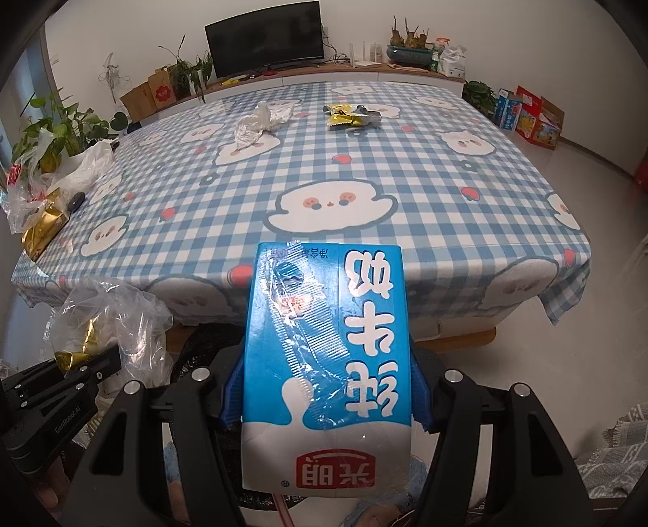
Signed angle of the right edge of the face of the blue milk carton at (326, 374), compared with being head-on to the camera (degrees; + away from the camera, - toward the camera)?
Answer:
1
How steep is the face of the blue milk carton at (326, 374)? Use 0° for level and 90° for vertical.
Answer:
8 degrees
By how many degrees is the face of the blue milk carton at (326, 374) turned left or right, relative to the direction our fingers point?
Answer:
2 degrees right
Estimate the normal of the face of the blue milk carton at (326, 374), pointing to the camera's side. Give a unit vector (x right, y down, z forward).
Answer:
x=0.00, y=-0.49, z=-0.87
